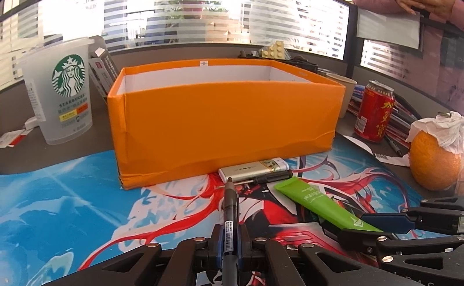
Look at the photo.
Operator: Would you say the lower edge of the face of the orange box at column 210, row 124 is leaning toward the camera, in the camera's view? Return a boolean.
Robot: false
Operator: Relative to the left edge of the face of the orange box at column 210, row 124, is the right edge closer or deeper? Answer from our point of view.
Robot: deeper
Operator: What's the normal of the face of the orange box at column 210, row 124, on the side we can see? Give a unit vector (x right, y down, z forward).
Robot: x=0.37, y=0.43, z=-0.82
